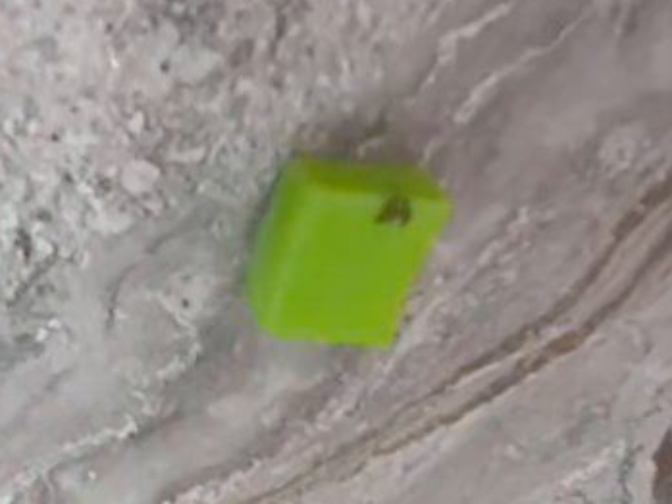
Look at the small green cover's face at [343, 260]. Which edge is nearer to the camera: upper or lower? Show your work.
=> Normal (right, down, forward): x=0.32, y=0.56, z=-0.77
Result: upper
